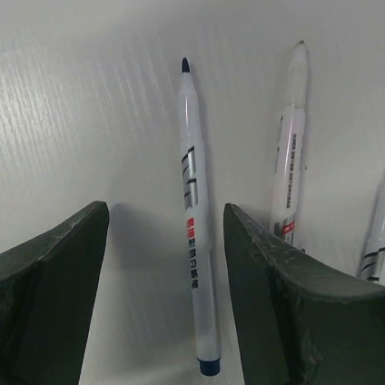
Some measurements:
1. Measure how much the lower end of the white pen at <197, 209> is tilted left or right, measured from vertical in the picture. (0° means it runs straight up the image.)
right by 5°
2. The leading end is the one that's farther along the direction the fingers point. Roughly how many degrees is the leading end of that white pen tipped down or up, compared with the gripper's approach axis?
up by 40°
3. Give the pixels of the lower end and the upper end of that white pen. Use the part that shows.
<210, 375> and <184, 58>
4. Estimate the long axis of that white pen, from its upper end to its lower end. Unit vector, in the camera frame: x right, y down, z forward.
[0.08, 0.99, 0.07]
